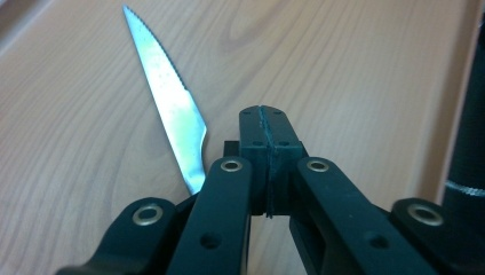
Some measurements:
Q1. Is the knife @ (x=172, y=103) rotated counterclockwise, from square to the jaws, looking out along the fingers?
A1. yes

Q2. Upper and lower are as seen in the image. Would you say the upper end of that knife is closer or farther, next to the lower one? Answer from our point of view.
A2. farther

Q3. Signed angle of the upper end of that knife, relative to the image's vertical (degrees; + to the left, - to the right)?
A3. 21

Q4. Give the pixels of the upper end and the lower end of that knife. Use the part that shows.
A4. (x=133, y=4) and (x=205, y=188)

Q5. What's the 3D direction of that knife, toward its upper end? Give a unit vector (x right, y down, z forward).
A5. [-0.40, -0.88, 0.25]

